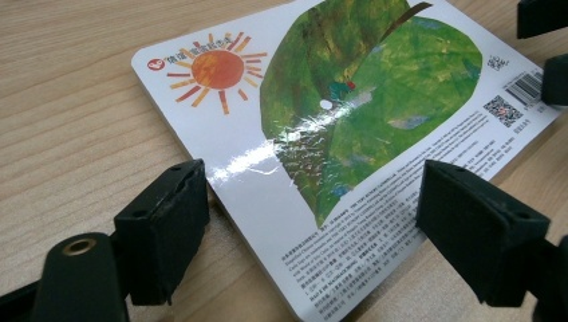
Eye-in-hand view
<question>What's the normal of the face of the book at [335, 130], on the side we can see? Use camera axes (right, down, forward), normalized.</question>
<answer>(0.13, -0.45, -0.88)</answer>
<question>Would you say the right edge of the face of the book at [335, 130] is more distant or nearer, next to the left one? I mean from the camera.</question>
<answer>More distant</answer>
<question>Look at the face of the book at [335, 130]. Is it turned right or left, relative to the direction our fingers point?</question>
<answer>Right</answer>
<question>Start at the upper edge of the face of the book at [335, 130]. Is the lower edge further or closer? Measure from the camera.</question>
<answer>Closer</answer>
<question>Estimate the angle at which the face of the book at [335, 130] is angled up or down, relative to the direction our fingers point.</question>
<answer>44 deg up</answer>
